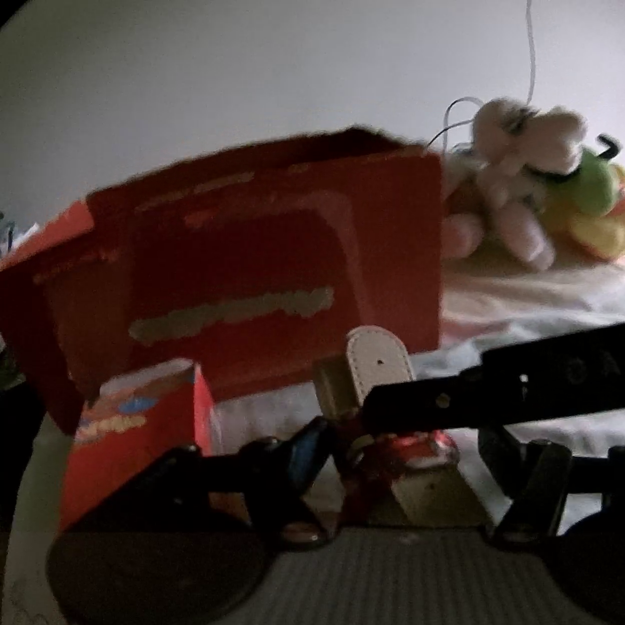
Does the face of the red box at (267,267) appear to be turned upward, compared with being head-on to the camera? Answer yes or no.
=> no
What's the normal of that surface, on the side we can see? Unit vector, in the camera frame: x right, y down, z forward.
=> (0.15, 0.50, -0.85)
